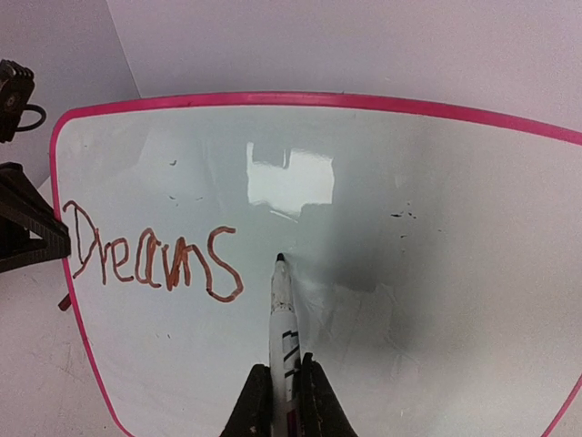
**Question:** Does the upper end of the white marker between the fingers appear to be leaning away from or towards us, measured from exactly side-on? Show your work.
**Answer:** Ends: upper (282, 254); lower (287, 436)
Axis, lower to upper (right, down, forward): [-0.04, -0.47, 0.88]
Result: Away from us.

